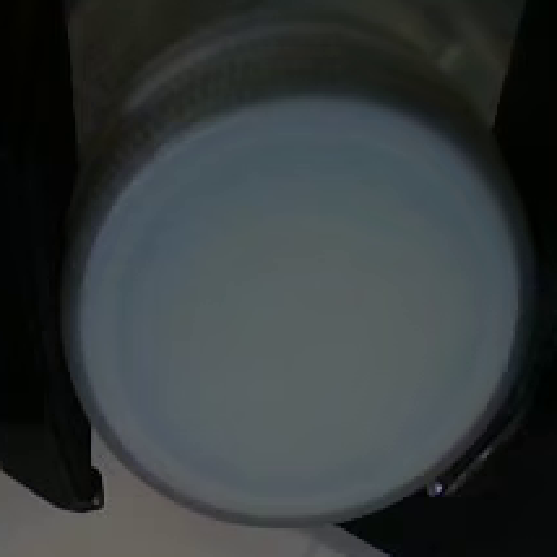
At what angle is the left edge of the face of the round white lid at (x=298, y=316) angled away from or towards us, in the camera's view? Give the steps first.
Normal (right, down, forward): (0.09, 0.35, -0.93)
Result: towards by 7 deg
